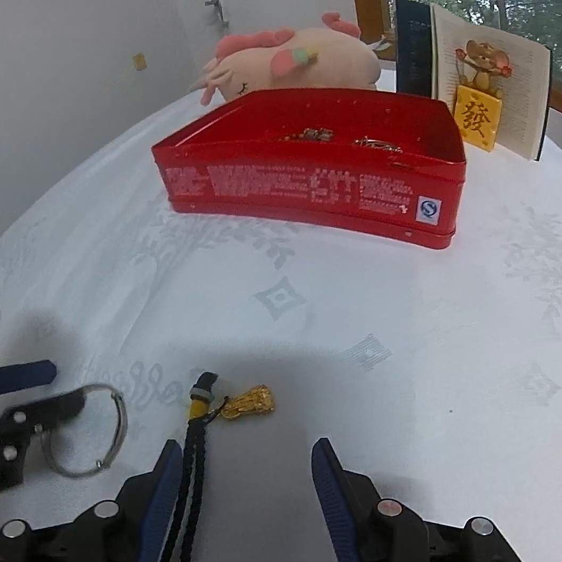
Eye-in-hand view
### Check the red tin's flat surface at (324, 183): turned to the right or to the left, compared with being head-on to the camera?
Left.

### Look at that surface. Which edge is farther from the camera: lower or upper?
Lower.

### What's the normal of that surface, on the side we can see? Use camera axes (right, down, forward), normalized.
[-0.37, 0.65, -0.66]

